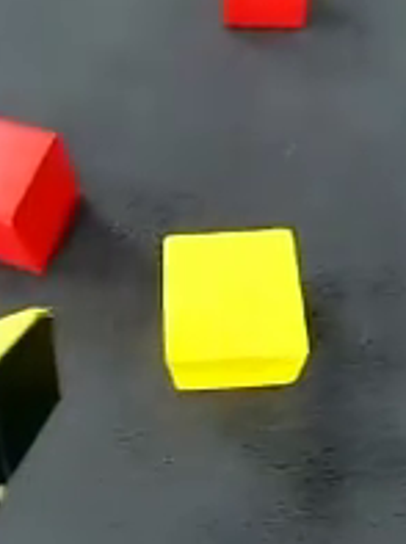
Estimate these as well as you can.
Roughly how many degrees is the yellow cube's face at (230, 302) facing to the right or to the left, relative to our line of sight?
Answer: left by 1°
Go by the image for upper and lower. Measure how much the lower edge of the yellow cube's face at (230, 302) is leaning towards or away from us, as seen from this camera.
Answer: towards by 19°
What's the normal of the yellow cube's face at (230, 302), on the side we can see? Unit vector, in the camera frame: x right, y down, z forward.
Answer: [-0.05, -0.38, -0.92]
